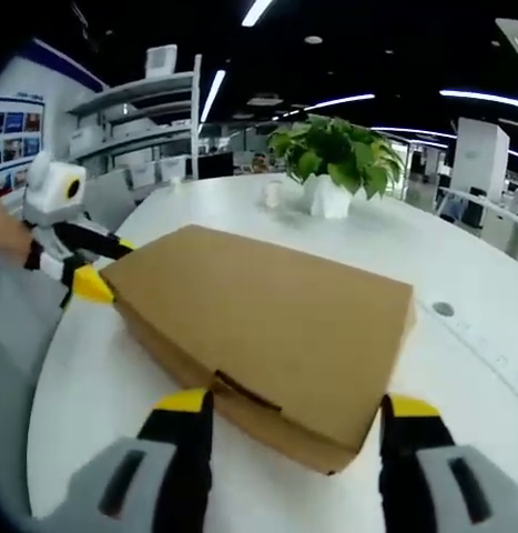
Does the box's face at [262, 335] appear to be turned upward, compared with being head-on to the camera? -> Yes
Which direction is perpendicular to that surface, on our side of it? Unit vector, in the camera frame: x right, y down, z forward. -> [-0.09, -0.86, -0.51]
